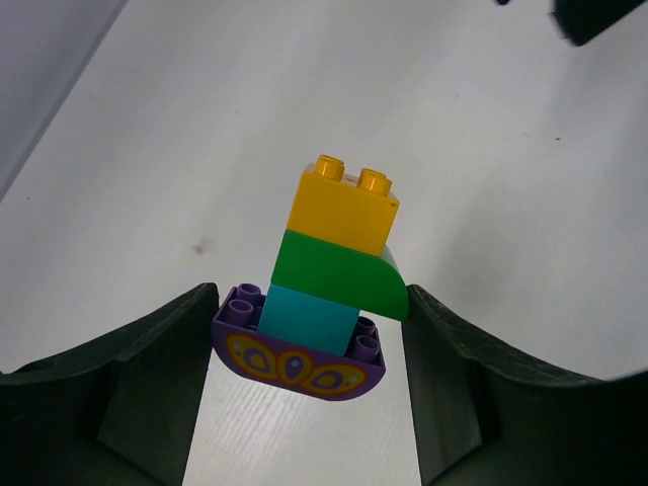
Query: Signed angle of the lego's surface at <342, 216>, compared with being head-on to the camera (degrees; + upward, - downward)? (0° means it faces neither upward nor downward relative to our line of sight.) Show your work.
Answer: Normal (right, down, forward): [-0.04, 0.27, -0.96]
Result: -12
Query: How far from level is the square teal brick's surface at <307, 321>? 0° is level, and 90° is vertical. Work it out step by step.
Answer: Normal (right, down, forward): [-0.06, 0.31, -0.95]
Up: [-0.21, -0.23, -0.95]
Result: 33°.
